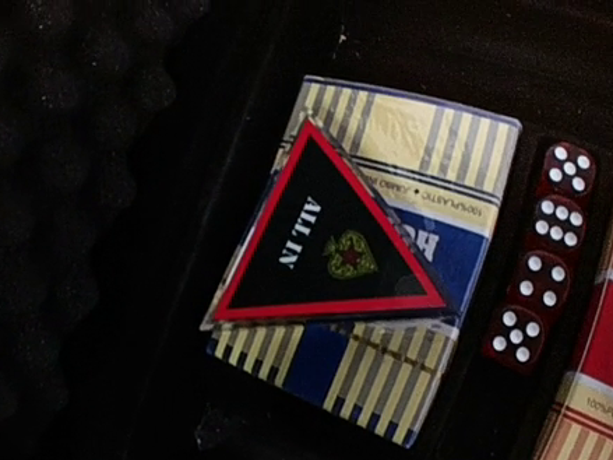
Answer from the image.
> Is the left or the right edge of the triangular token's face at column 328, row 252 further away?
the left edge
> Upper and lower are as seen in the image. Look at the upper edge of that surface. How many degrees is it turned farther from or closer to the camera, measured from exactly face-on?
farther from the camera by 14 degrees
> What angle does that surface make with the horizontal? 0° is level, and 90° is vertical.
2 degrees
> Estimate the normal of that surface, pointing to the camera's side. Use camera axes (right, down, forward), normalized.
(-0.33, -0.27, -0.90)
